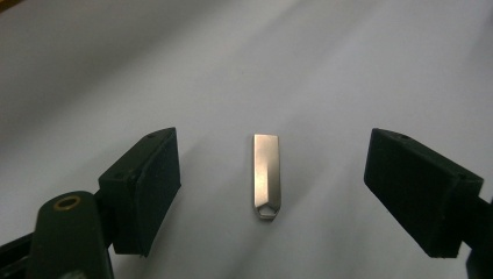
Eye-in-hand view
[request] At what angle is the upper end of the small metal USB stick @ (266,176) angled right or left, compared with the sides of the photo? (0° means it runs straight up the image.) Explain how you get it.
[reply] Ends: upper (264,133); lower (268,220)
Result: Left by 2 degrees.
